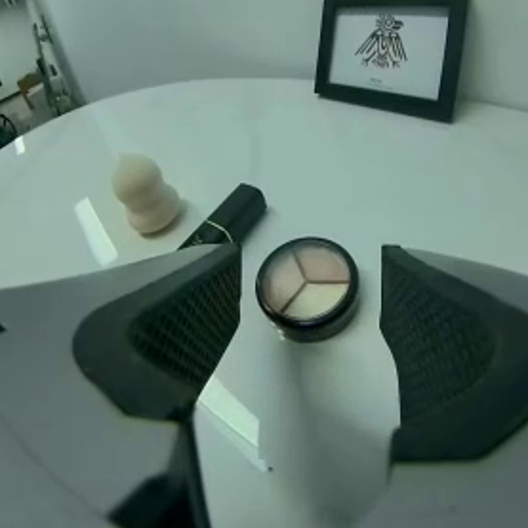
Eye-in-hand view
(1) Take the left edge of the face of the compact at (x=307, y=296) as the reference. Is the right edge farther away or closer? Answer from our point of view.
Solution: Closer
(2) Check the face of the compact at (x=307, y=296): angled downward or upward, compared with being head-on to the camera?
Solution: Up
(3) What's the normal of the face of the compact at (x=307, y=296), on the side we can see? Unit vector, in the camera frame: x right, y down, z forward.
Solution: [-0.30, -0.45, -0.84]
